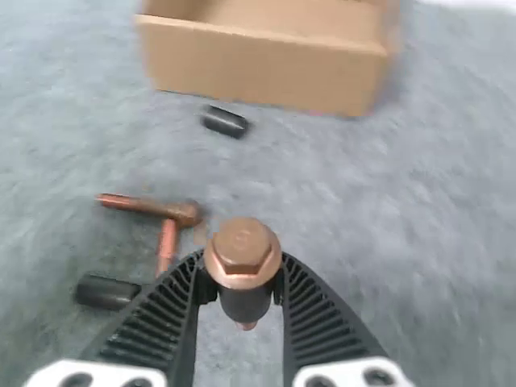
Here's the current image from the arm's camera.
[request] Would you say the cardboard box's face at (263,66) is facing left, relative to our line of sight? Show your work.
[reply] Normal (right, down, forward): x=-0.19, y=0.84, z=-0.51
Result: Yes.
